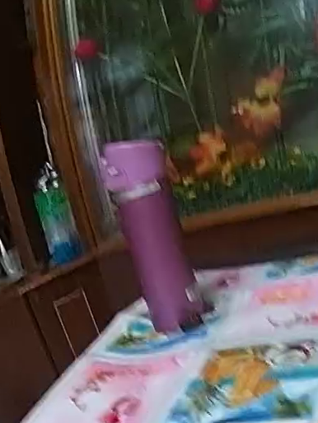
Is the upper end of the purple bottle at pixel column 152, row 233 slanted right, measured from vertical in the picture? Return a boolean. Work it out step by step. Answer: Ends: upper column 128, row 135; lower column 182, row 331
Result: false
